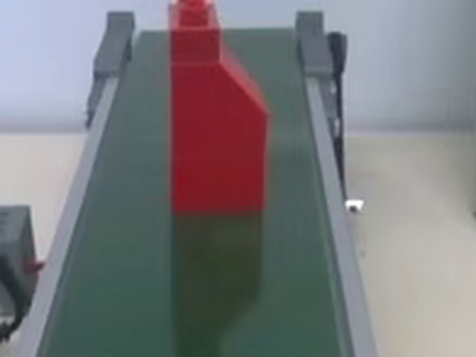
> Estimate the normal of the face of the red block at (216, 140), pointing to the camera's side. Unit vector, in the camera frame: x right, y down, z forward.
[0.02, 0.32, -0.95]
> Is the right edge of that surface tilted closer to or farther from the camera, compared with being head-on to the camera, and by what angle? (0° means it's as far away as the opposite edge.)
0 degrees
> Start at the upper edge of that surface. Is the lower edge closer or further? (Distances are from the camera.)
further
